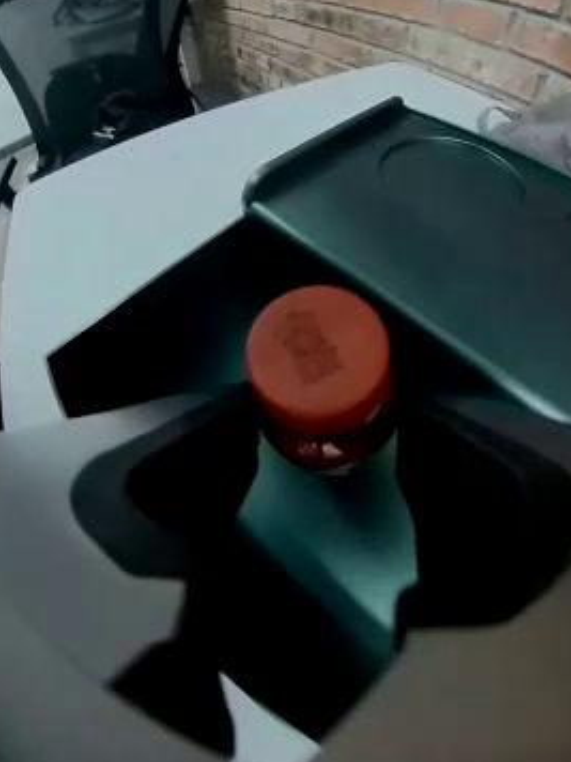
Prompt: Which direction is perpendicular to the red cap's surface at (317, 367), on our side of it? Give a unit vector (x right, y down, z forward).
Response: (-0.23, -0.05, -0.97)

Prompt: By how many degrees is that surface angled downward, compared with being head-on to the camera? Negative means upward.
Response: -5

